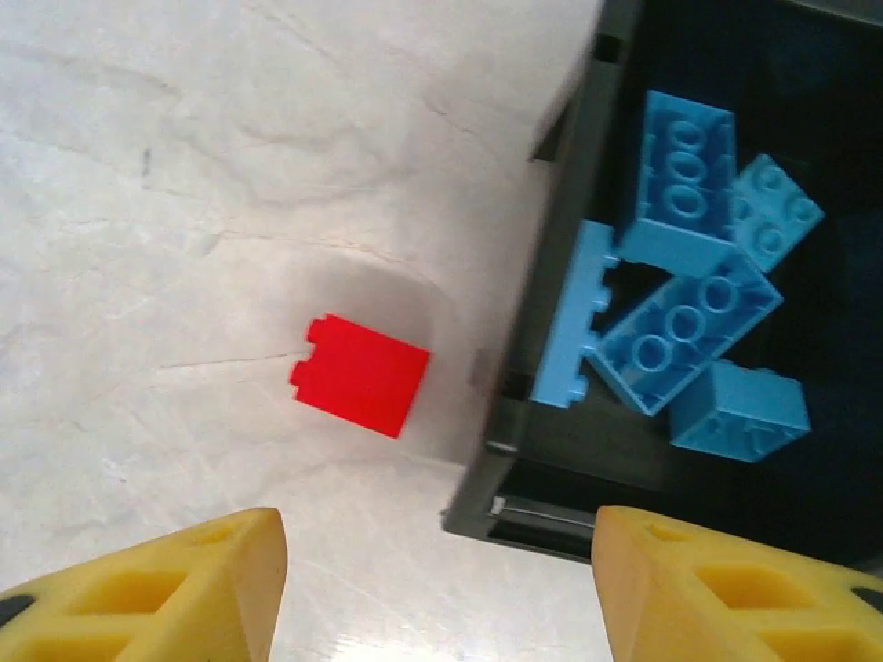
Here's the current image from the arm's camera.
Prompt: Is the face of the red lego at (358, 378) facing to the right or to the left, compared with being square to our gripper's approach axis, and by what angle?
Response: 0°

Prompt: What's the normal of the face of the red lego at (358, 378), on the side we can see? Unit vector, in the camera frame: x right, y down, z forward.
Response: (0.01, 0.00, -1.00)

